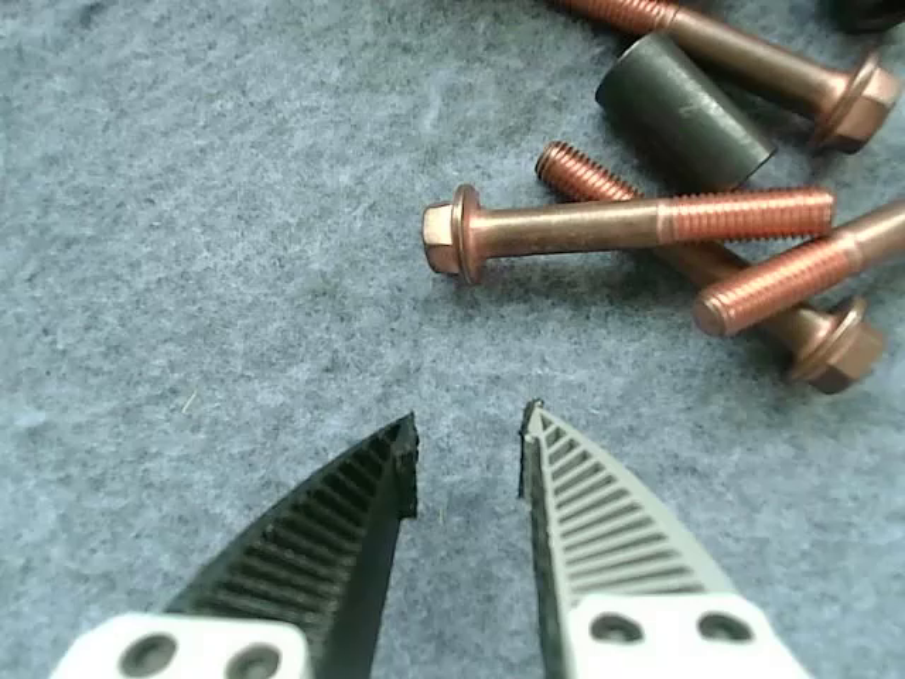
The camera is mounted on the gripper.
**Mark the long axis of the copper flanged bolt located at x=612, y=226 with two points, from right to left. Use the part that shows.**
x=833, y=211 and x=423, y=239

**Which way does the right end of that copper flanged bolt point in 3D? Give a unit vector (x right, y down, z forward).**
x=0.97, y=-0.03, z=-0.23

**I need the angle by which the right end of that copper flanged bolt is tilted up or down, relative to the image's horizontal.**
Up by 4°

